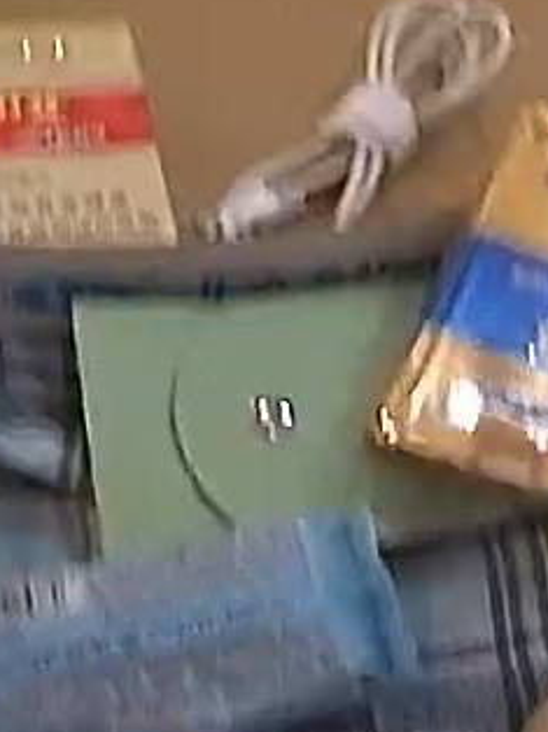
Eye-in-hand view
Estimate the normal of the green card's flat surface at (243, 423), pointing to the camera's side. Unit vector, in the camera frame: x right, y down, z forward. [0.16, -0.45, -0.88]
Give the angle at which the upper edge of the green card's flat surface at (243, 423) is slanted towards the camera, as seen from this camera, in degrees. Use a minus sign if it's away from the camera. -25
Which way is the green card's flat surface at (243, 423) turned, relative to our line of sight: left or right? Right.
